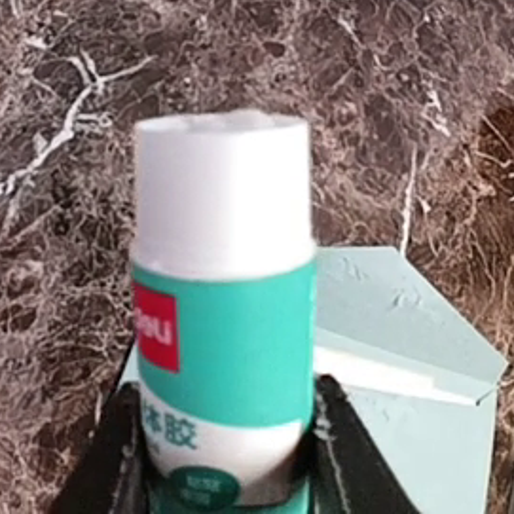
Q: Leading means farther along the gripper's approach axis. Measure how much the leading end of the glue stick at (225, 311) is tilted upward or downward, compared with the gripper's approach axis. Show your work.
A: Ends: upper (223, 111); lower (227, 511)
Axis, lower to upper (right, down, forward): x=0.00, y=-0.95, z=-0.31
Fingers: x=-0.05, y=-0.66, z=0.75
Result: 67 degrees upward
